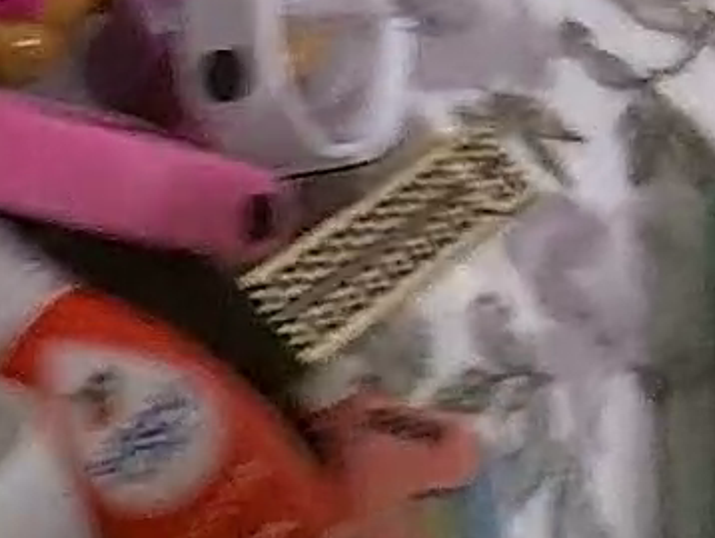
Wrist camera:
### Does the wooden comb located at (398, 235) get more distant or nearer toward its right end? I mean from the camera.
more distant

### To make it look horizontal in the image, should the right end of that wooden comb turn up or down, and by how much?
turn it 38 degrees down

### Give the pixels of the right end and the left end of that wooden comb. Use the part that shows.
(526, 135) and (268, 335)

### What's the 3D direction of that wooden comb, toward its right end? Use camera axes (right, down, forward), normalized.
[0.59, -0.45, 0.67]

